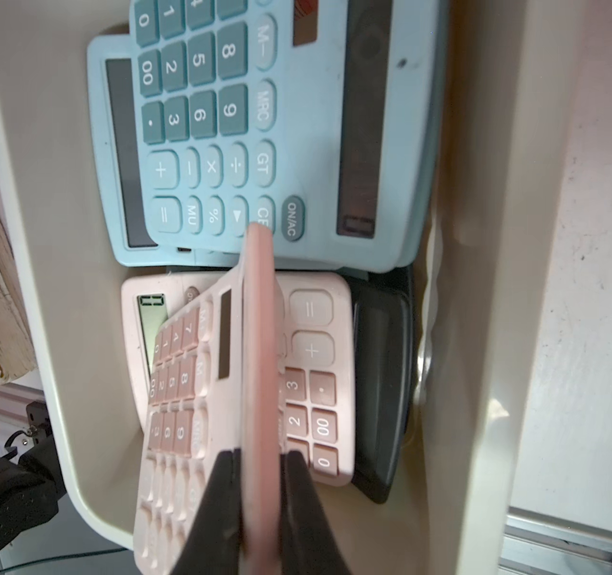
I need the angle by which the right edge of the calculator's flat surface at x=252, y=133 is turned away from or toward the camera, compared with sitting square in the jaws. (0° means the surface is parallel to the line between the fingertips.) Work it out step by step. Normal (right, down, forward): (-0.41, 0.21, -0.89)
Line between the fingertips: (0.99, 0.01, 0.12)
Result: 31 degrees toward
